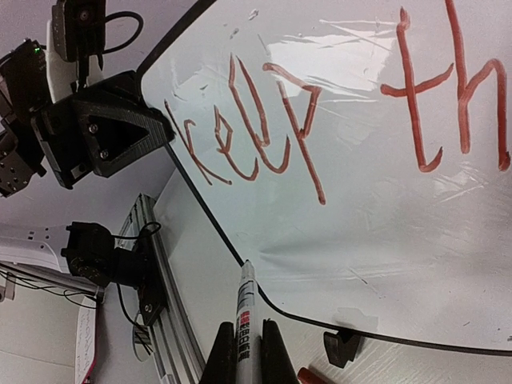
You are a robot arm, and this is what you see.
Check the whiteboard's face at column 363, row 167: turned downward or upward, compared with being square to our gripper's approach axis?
Down.
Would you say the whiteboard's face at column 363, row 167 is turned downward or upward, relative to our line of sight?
Down.
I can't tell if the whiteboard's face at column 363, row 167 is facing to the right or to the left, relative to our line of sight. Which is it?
Left.
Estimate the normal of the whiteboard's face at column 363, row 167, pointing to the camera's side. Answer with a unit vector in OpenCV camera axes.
x=-0.58, y=0.56, z=-0.59
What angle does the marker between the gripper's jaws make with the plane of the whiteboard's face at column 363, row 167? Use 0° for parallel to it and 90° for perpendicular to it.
38°.
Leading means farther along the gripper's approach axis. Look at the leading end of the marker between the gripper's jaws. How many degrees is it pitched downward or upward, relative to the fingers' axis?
Down by 22°.
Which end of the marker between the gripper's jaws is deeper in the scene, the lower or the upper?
Upper.
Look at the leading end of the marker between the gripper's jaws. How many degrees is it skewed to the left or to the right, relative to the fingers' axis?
Left by 1°.
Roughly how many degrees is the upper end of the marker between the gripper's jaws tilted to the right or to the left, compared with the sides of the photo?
0°.
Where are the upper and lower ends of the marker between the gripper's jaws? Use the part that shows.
column 247, row 261 and column 248, row 383
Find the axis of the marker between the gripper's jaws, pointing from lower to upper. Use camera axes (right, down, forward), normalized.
x=-0.03, y=-0.08, z=1.00
